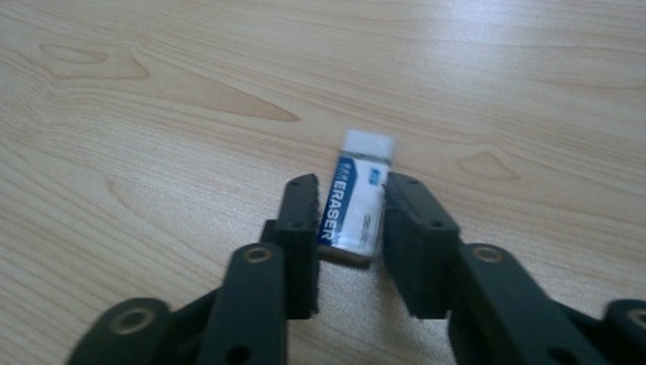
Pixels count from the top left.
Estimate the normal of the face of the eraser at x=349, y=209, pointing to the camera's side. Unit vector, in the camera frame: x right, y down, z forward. x=-0.01, y=-0.41, z=-0.91
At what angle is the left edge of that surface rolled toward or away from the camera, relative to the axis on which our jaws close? 1° away from the camera
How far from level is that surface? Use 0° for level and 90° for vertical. 2°
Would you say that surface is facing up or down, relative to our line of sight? up
